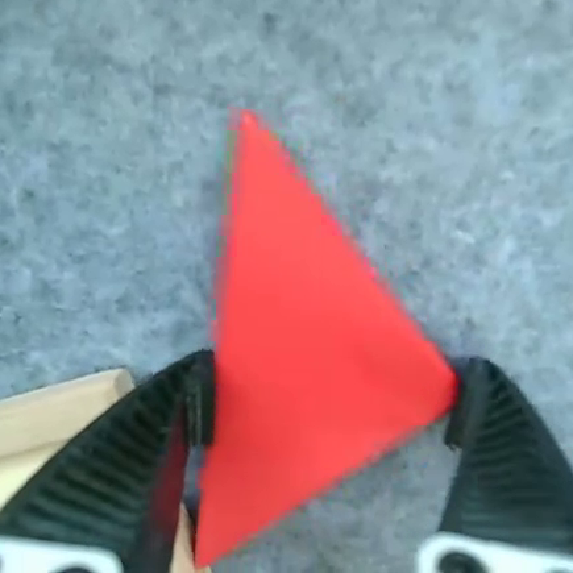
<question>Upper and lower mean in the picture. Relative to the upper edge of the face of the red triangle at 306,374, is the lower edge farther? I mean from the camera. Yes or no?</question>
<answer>yes</answer>
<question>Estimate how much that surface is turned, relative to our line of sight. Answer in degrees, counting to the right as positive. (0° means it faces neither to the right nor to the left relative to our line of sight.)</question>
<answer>-6</answer>
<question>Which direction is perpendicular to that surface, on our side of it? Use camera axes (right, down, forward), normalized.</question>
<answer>(-0.13, 0.23, -0.96)</answer>
